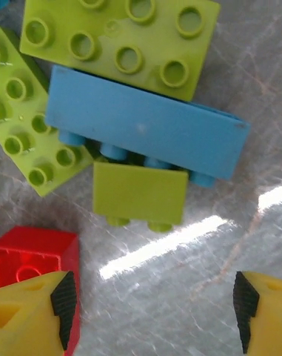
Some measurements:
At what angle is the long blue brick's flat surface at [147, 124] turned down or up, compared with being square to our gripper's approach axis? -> up by 8 degrees
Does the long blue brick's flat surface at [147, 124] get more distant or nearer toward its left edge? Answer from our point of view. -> more distant
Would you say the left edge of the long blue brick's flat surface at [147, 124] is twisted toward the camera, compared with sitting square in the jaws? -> no
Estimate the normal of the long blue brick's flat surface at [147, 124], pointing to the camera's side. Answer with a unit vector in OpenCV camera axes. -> [-0.18, 0.31, -0.93]
